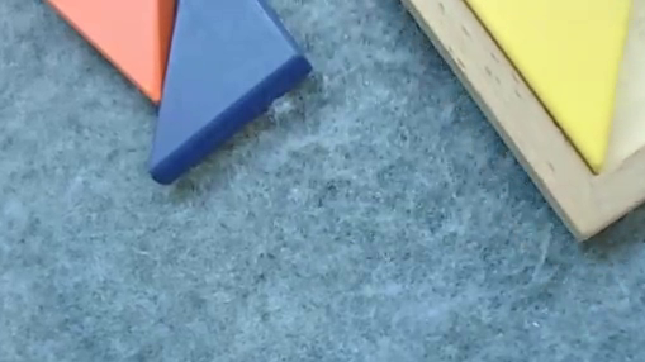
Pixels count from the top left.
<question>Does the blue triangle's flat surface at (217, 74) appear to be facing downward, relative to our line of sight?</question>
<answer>No.</answer>
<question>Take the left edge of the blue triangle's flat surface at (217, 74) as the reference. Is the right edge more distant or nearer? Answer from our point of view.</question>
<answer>Nearer.</answer>
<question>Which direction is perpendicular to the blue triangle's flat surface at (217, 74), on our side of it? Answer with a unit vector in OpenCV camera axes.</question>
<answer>[-0.30, -0.24, -0.92]</answer>
